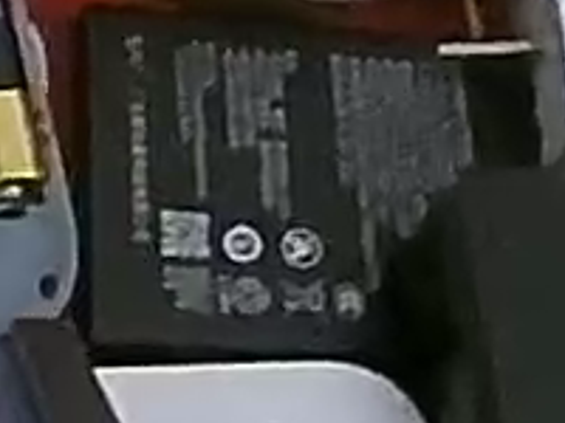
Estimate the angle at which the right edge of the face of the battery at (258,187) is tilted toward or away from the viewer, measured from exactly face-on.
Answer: Away by 20 degrees
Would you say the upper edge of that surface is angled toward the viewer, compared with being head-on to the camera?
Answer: No
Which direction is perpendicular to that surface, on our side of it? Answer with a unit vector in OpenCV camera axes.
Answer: (0.31, -0.41, -0.85)
